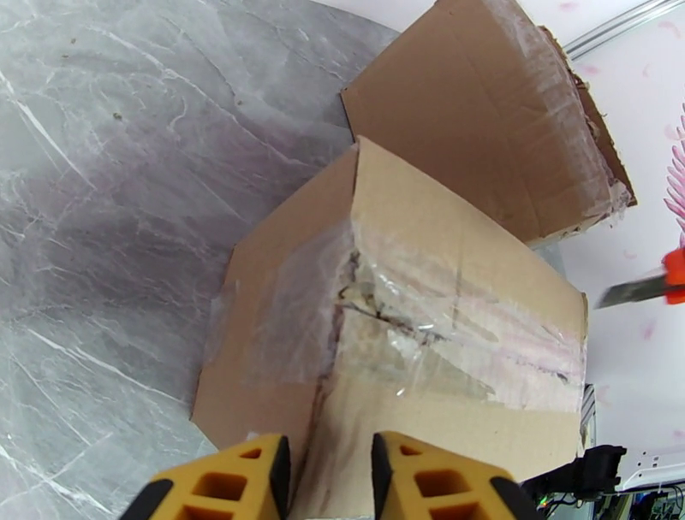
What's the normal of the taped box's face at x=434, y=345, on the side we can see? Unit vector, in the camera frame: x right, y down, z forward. [0.56, -0.22, -0.80]
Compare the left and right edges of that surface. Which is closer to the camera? left
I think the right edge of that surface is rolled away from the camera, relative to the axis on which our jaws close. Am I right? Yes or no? yes
